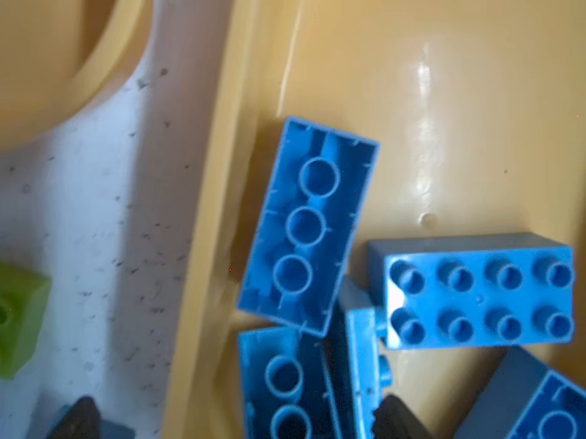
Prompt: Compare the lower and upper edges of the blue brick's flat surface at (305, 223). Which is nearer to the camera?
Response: the upper edge

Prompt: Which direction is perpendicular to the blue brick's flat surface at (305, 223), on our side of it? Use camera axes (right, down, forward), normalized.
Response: [-0.01, 0.16, -0.99]

